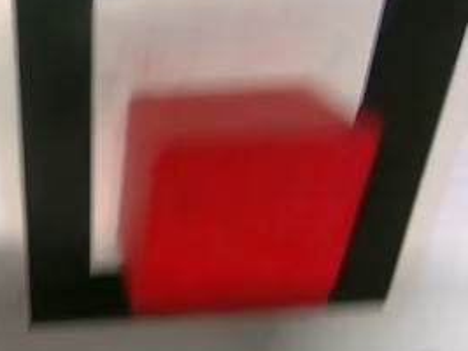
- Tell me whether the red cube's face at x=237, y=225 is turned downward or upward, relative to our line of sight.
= downward
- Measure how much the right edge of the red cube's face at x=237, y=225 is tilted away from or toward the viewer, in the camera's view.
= away from the viewer by 16 degrees
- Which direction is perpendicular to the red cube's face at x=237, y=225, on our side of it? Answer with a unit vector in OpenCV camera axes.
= [0.24, 0.38, -0.89]
